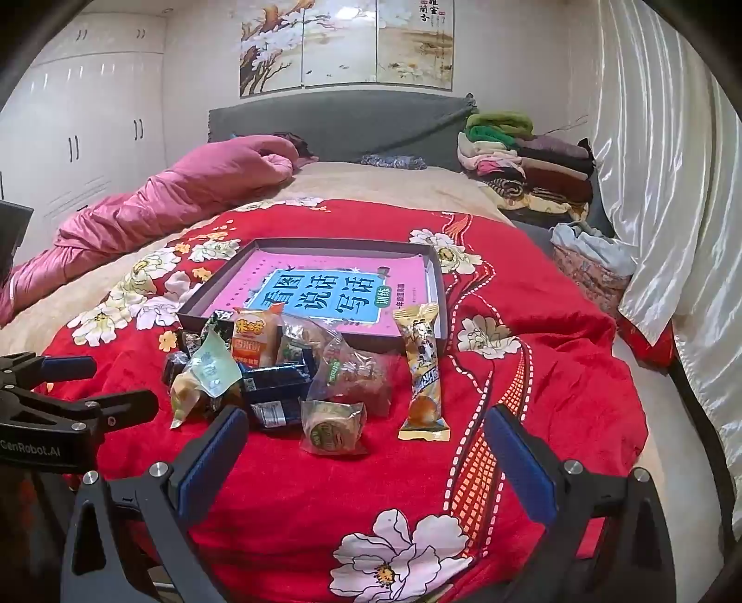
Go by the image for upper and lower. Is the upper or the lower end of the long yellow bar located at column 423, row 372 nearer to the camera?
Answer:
lower
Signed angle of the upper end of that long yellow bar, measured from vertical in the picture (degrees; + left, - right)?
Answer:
4
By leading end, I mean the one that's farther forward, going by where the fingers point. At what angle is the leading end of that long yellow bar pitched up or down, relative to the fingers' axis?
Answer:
up by 52°
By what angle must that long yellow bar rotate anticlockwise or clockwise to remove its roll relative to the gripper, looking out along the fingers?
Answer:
turn it clockwise by 1°
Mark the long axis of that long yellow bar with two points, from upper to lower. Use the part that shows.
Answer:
column 417, row 303 and column 427, row 442
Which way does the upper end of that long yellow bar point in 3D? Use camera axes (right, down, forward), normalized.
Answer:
x=-0.02, y=-0.89, z=0.46
